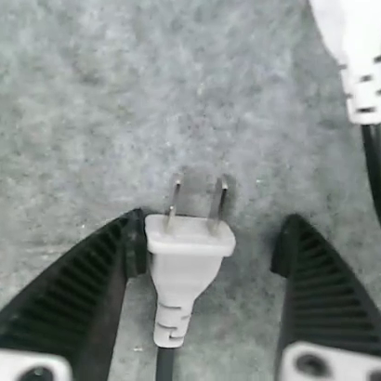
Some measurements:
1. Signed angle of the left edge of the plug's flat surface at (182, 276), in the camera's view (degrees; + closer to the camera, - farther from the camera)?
8
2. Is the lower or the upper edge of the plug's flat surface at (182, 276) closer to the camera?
upper
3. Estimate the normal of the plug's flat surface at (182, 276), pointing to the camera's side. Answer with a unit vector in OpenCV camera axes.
(0.13, 0.39, -0.91)
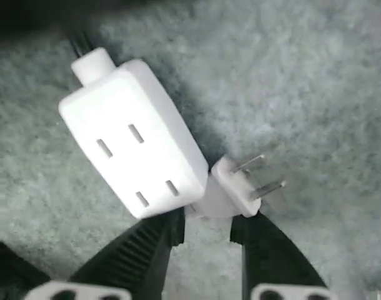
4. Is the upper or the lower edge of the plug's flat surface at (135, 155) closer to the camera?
upper
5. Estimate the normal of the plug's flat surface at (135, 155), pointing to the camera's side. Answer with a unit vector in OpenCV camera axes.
(-0.07, 0.51, -0.86)
